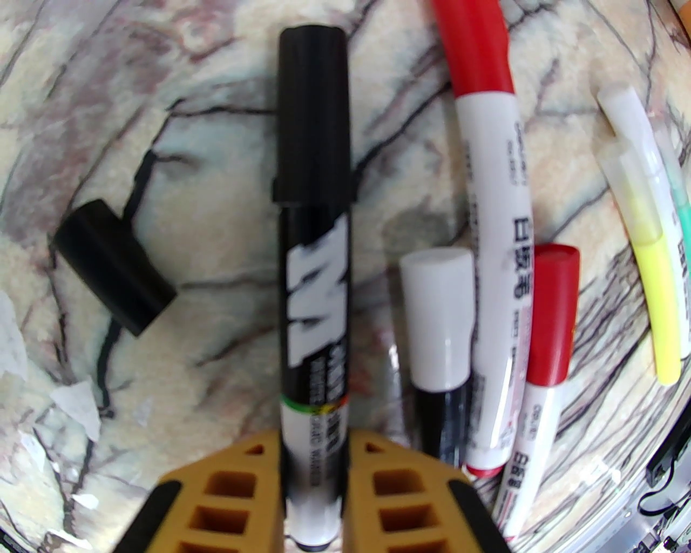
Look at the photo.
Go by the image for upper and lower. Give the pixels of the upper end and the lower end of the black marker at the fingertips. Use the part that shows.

column 313, row 25 and column 317, row 551

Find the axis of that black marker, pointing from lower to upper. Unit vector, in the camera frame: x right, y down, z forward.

x=0.01, y=-0.98, z=-0.20

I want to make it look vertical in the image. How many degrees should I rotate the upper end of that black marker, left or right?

0°

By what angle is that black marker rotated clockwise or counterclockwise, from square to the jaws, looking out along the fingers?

1° counterclockwise

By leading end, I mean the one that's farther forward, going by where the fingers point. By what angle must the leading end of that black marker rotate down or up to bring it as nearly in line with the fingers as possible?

turn it 73° down

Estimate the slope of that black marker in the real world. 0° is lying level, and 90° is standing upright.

2°

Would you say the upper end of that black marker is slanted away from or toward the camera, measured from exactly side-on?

toward the camera

